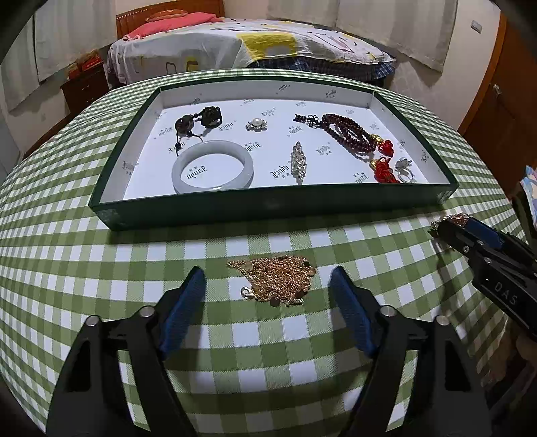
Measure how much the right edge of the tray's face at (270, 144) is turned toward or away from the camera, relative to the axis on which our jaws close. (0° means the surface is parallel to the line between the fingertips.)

Away from the camera by 3°

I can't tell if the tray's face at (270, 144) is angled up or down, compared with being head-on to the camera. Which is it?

Up

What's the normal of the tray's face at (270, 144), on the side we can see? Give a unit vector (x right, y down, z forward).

(0.07, -0.54, -0.84)

